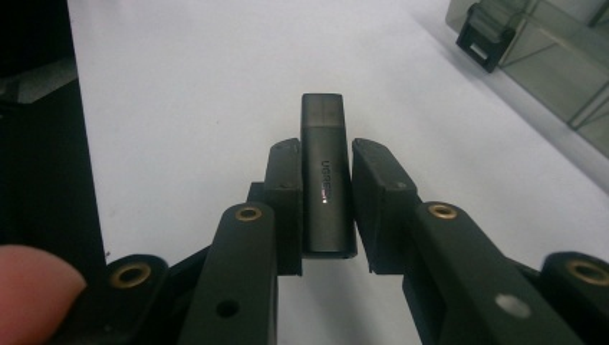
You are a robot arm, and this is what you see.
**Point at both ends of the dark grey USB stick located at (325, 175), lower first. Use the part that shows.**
(332, 257) and (319, 93)

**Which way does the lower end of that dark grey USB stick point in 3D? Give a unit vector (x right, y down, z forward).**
[0.03, 0.85, -0.52]

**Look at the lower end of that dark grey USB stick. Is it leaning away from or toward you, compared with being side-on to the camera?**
toward

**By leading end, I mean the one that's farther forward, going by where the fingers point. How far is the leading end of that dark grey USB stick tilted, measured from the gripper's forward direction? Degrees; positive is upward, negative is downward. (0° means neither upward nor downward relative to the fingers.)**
41

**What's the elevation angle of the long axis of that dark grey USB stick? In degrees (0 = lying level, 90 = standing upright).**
2 deg

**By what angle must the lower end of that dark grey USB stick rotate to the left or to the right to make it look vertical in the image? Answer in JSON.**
{"turn": "left", "degrees": 4}

